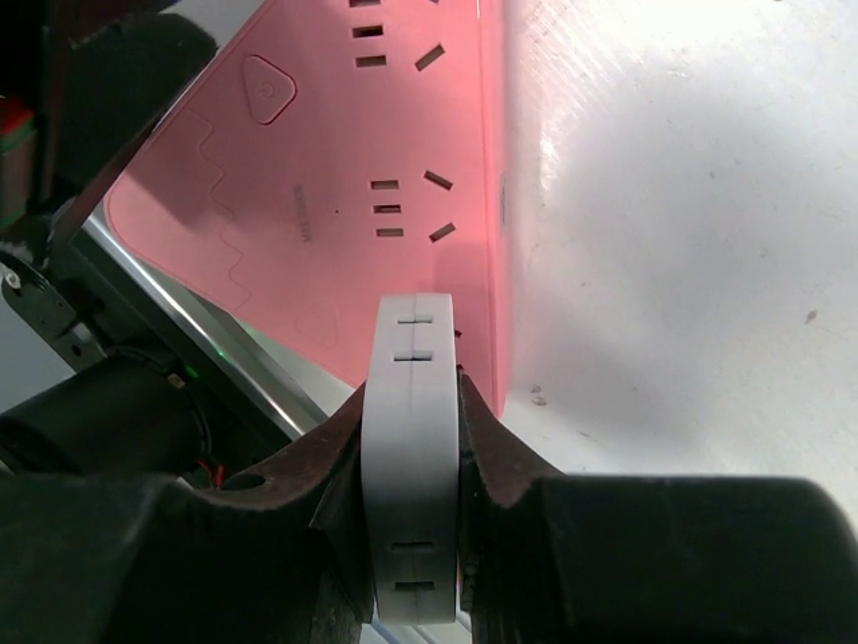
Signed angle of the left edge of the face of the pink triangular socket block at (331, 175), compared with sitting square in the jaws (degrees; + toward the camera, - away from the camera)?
-9
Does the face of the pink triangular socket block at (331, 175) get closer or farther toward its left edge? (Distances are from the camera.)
farther
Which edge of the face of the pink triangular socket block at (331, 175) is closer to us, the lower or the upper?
upper
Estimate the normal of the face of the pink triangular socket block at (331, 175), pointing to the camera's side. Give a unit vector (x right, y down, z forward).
[-0.19, 0.43, -0.88]
